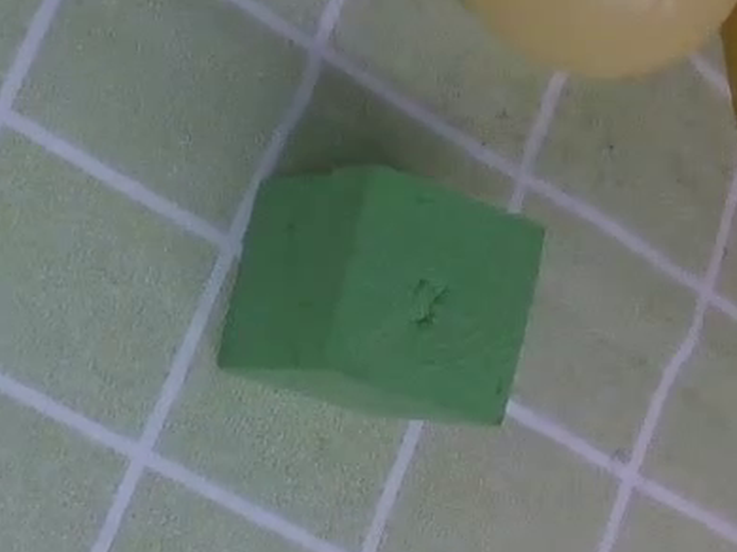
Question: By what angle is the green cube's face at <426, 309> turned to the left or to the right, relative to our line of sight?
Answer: Right by 37 degrees

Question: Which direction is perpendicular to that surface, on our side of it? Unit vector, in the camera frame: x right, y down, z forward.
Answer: (0.58, -0.07, -0.81)

